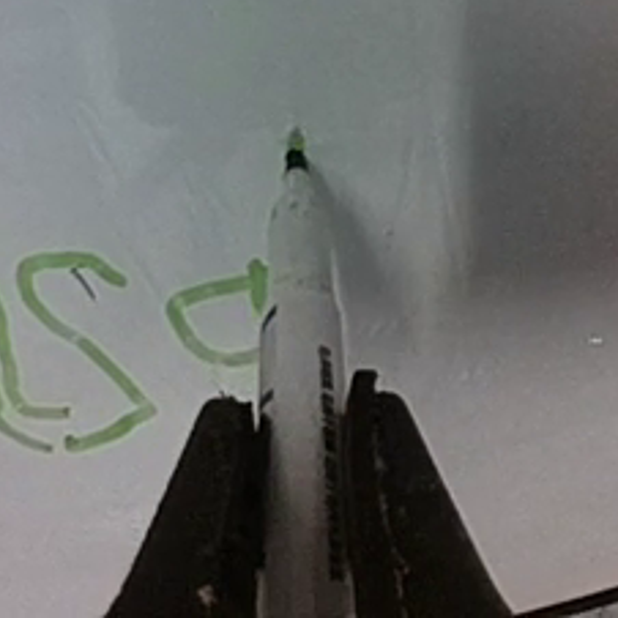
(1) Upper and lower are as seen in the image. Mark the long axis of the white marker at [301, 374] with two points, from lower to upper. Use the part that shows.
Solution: [306, 617] and [297, 132]
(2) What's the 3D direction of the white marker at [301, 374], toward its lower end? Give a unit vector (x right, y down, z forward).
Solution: (0.02, 0.48, -0.88)
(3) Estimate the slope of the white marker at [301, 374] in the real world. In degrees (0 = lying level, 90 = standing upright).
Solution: 41 degrees.
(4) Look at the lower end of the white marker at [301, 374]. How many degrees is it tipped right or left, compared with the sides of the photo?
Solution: Right by 1 degree.
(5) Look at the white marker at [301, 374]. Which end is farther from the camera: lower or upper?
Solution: The upper end.
